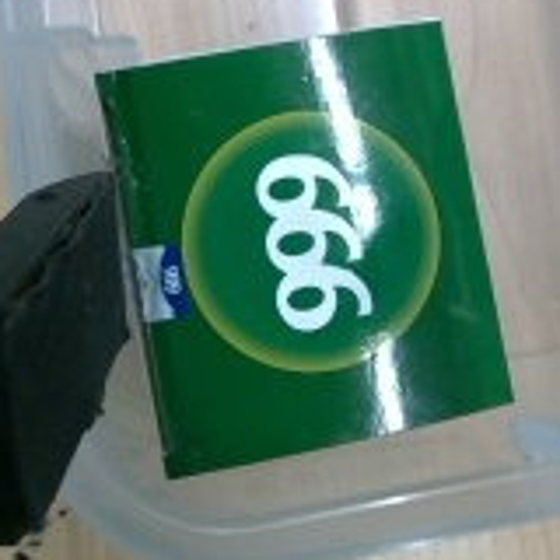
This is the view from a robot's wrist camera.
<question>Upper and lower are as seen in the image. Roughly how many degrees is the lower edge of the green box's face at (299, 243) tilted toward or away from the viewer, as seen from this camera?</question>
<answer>Away from the viewer by 2°.</answer>
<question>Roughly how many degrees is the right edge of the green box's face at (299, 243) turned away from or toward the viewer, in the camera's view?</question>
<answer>Away from the viewer by 6°.</answer>
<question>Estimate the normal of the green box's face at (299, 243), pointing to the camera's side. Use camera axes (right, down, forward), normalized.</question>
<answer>(0.08, 0.08, -0.99)</answer>
